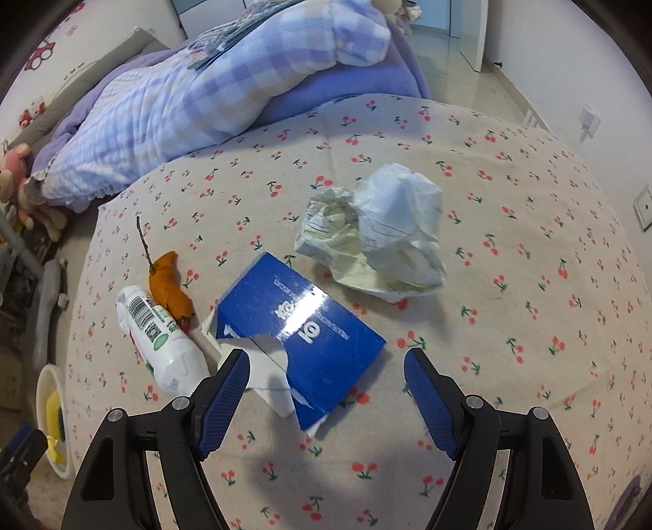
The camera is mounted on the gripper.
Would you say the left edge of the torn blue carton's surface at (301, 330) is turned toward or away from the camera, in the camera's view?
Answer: Away
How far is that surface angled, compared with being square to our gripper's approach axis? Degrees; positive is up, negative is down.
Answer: 36
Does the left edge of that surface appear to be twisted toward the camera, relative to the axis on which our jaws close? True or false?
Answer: False
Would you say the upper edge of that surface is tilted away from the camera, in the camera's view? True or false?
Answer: True
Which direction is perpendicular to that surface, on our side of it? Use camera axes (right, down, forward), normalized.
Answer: (-0.17, -0.44, -0.88)
